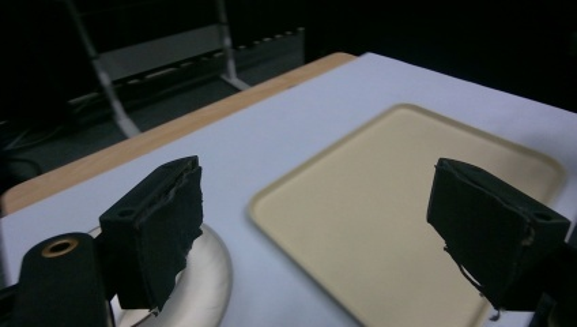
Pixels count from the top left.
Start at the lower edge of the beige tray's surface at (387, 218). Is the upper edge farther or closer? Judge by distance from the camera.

farther

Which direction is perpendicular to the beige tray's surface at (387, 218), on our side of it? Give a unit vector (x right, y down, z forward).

(-0.03, -0.76, -0.65)

